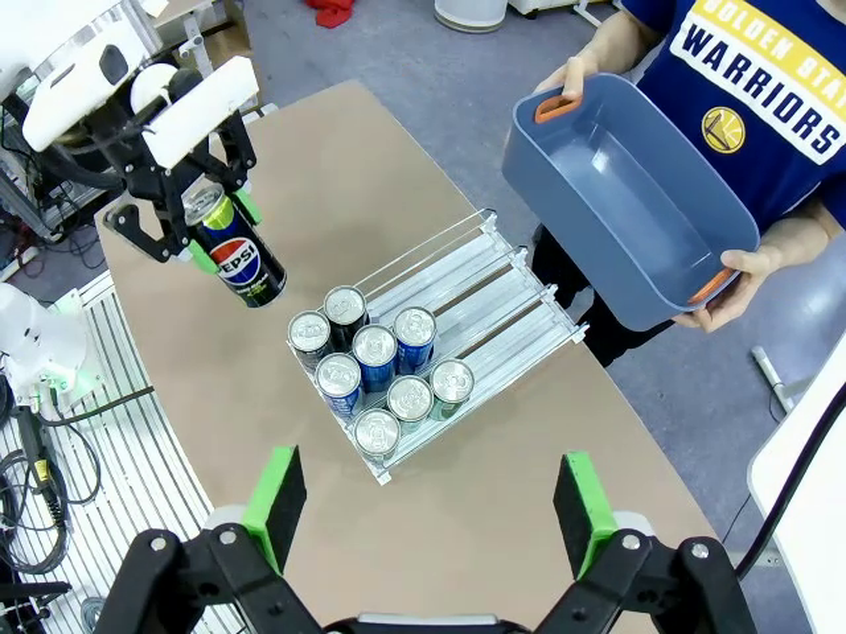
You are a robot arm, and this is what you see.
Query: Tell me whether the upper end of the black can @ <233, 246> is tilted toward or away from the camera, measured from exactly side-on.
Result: toward the camera
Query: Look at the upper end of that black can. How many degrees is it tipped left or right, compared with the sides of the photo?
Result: 34 deg left
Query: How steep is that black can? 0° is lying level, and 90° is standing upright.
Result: 62 deg
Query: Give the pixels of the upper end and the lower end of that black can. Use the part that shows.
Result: <197, 191> and <271, 301>
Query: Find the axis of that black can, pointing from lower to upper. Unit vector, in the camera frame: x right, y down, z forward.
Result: [-0.26, -0.64, -0.73]
